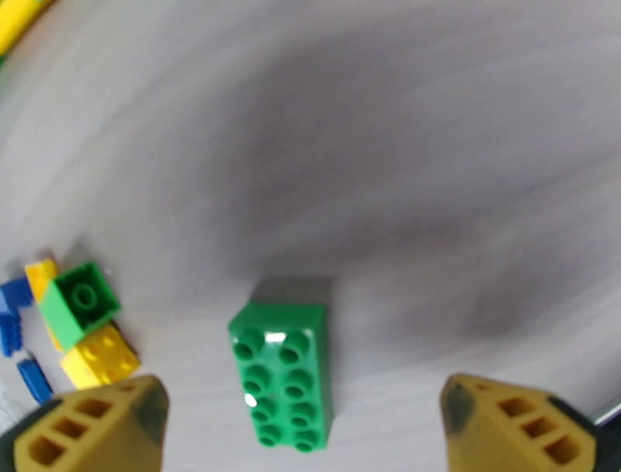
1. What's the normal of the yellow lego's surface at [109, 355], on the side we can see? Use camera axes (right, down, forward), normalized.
(0.80, -0.38, -0.45)
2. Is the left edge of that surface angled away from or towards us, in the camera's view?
towards
